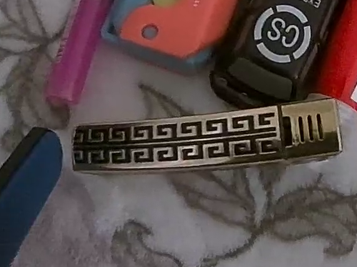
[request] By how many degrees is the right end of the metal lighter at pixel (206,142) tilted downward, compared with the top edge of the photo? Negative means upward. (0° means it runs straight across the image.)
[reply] -6
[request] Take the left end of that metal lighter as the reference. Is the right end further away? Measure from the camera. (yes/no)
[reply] No
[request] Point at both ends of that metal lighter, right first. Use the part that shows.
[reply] (340,122) and (71,152)
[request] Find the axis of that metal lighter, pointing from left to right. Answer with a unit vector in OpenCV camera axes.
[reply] [0.95, -0.10, -0.31]
